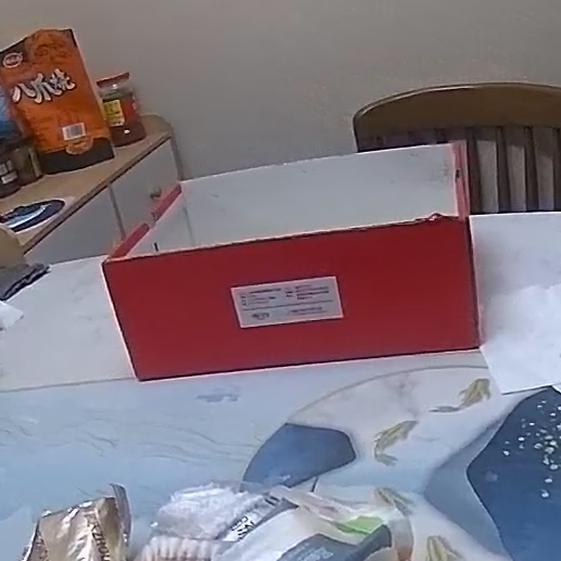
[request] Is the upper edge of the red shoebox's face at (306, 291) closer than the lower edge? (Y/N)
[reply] Y
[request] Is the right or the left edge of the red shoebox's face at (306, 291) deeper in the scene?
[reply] left
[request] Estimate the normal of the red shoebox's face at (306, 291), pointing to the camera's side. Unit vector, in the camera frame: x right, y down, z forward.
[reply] [-0.17, 0.45, -0.88]
